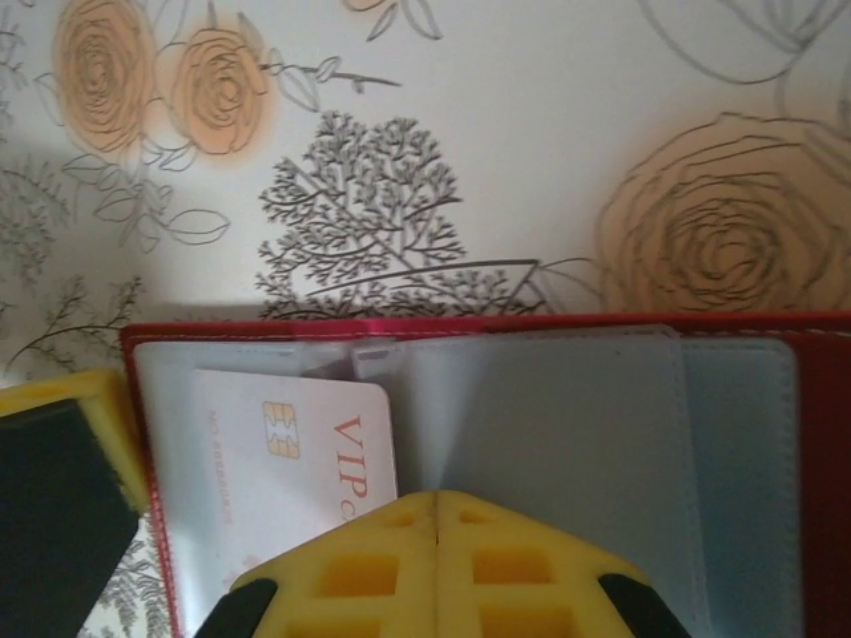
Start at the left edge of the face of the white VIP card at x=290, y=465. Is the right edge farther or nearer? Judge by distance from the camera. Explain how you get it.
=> Normal (right, down, forward): (-0.47, 0.18, -0.86)
Result: nearer
